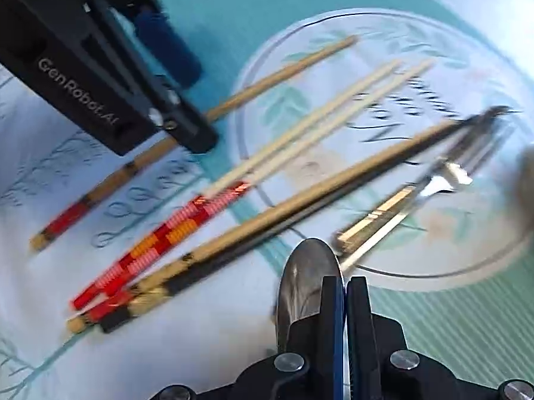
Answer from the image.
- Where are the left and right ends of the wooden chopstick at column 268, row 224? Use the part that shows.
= column 71, row 334 and column 470, row 115
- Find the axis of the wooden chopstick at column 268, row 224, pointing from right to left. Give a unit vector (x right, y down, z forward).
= (-0.88, 0.46, -0.13)
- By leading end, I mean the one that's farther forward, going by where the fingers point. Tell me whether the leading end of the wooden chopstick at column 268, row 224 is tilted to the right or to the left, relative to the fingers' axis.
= right
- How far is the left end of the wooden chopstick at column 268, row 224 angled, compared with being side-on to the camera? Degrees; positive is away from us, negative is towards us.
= -9
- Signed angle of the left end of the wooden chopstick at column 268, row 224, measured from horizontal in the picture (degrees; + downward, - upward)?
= 29
